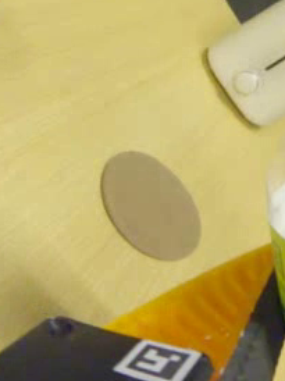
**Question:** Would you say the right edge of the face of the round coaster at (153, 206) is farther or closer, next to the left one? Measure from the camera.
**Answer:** farther

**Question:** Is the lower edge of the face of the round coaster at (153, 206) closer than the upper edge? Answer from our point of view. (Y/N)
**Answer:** Y

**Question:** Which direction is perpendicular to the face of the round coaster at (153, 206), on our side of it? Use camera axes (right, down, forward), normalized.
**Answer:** (0.66, -0.39, -0.64)

